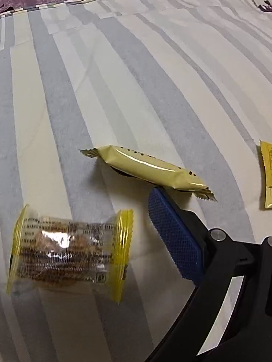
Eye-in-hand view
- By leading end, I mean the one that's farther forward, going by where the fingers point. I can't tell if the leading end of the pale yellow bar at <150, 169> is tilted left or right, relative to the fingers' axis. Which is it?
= left
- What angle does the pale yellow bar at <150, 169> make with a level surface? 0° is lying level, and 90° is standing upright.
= 5°
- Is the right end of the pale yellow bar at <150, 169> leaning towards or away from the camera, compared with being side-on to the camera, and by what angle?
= 5° towards
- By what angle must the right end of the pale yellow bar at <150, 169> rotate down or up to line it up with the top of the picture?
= turn it 20° up
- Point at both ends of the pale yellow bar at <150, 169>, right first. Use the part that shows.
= <217, 193> and <82, 144>
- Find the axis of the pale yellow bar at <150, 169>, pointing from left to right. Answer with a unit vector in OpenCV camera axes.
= (0.92, 0.36, -0.12)
